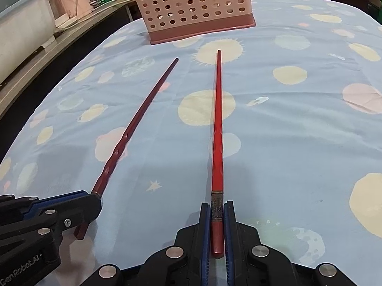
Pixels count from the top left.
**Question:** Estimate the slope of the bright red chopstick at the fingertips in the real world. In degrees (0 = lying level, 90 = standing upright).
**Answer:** 2°

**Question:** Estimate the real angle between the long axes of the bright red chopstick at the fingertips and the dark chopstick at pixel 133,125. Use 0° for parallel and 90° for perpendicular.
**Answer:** 12°

